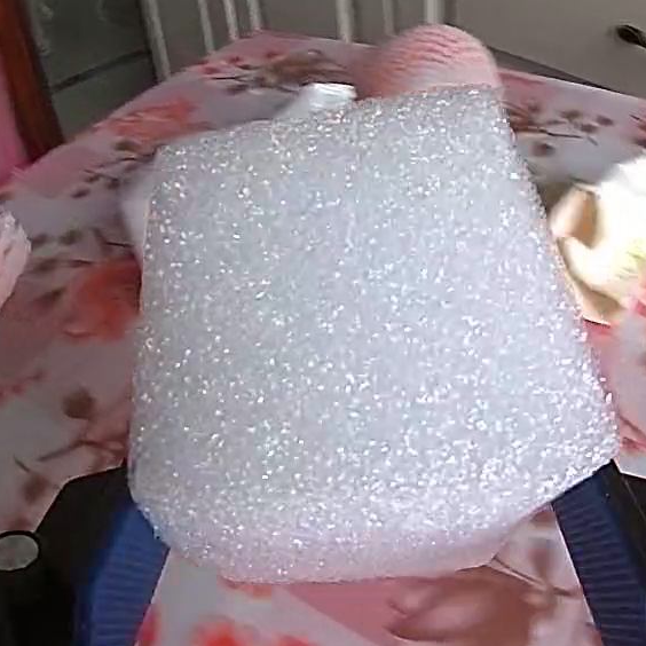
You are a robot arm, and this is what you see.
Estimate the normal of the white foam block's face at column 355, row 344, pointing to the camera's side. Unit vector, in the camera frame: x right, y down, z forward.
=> [-0.18, -0.46, -0.87]
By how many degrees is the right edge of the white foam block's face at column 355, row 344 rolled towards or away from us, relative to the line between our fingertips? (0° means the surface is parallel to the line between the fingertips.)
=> Towards by 7 degrees
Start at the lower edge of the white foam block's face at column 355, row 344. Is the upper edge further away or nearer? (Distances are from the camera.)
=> Further away
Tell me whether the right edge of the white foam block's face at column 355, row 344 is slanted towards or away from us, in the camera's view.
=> Towards
